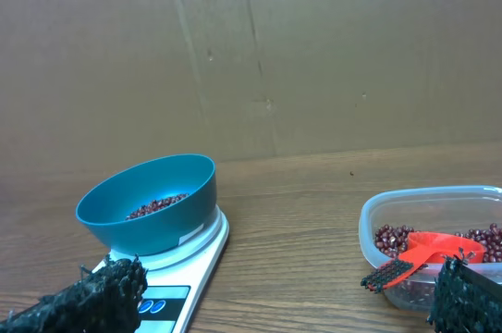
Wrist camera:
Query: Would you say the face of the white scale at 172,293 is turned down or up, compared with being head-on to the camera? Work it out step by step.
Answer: Normal (right, down, forward): (-0.22, -0.84, -0.50)
Result: up
